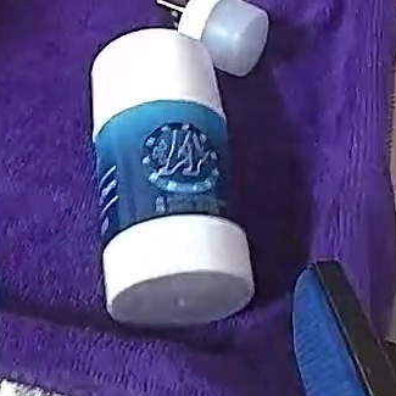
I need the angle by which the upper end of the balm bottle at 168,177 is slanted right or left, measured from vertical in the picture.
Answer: left by 8 deg
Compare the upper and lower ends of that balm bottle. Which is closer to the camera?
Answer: the lower end
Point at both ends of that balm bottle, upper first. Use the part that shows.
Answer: 148,28 and 188,325
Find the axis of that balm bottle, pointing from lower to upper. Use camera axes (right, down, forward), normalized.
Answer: (-0.14, -0.86, 0.48)
